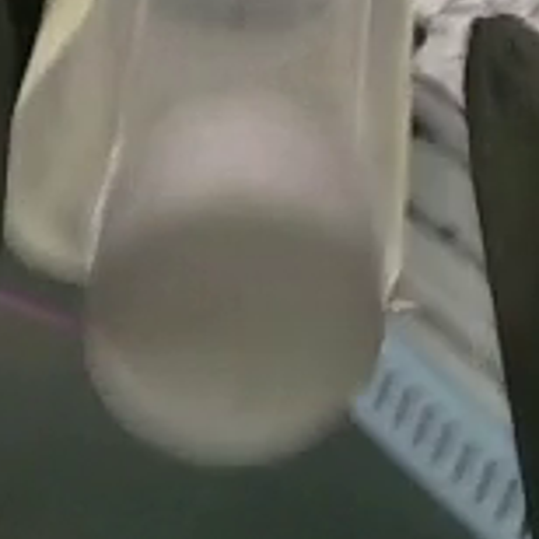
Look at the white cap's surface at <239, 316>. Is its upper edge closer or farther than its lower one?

closer

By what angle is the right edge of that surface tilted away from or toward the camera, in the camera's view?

2 degrees away from the camera

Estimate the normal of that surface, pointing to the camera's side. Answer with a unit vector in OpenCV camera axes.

(0.05, 0.47, -0.88)

